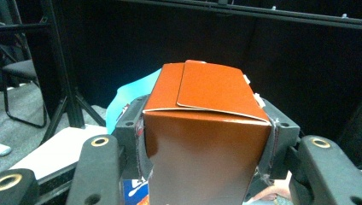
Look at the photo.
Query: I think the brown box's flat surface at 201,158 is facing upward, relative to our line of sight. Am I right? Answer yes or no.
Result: No.
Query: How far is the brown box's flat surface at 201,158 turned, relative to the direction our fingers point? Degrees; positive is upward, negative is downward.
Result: -8
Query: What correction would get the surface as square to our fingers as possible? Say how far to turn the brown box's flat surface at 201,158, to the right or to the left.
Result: Turn it 3 degrees right.
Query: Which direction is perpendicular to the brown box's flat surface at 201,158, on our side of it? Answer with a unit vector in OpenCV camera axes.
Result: [-0.05, 0.43, -0.90]
